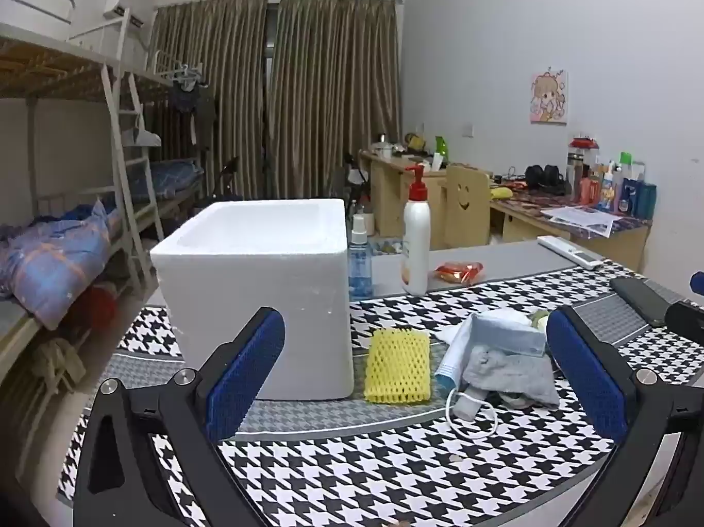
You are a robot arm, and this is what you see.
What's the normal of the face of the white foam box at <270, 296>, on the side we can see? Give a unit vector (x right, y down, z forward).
x=0.05, y=0.41, z=-0.91

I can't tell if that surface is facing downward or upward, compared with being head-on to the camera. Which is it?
Down.

